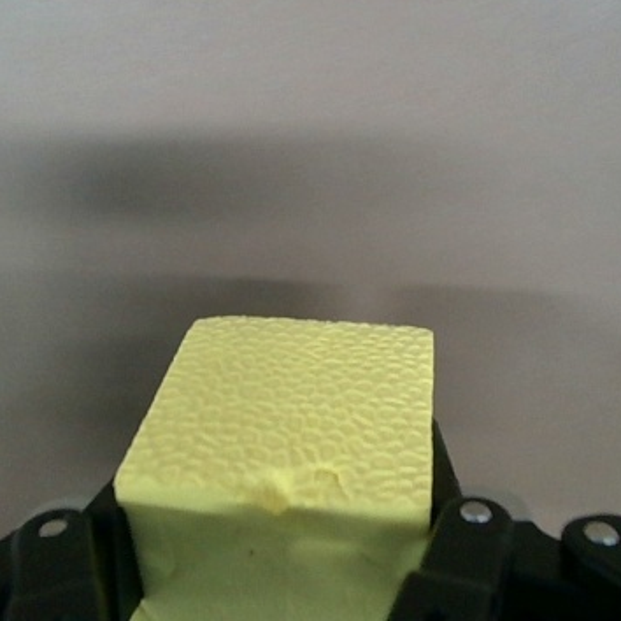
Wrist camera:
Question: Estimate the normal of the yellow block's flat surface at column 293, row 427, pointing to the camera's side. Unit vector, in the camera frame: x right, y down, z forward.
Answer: (-0.01, -0.87, -0.49)

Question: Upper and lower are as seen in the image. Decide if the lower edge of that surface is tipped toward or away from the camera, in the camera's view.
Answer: Toward

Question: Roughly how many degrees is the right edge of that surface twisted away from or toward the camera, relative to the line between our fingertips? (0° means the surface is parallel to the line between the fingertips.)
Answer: Away by 1°

